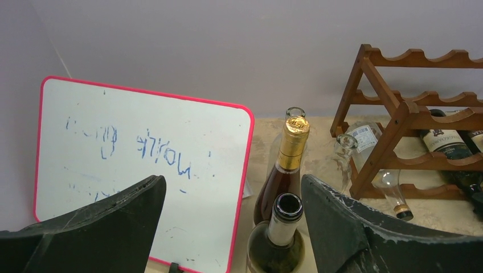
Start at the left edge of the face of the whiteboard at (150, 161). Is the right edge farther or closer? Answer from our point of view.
closer
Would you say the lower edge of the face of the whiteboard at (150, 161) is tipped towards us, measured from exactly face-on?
no
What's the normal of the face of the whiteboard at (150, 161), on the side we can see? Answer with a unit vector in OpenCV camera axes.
x=-0.23, y=0.07, z=-0.97
